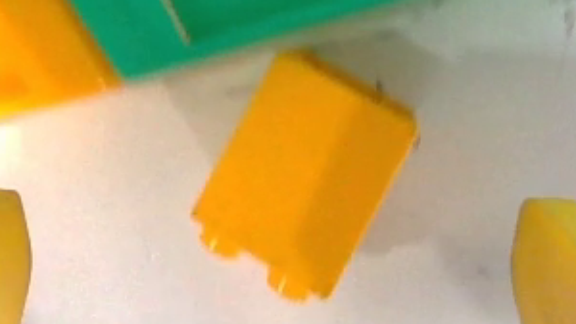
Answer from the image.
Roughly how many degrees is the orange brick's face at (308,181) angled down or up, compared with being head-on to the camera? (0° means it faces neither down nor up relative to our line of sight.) Down by 13 degrees.
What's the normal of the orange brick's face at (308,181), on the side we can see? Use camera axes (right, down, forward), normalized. [-0.13, 0.20, -0.97]
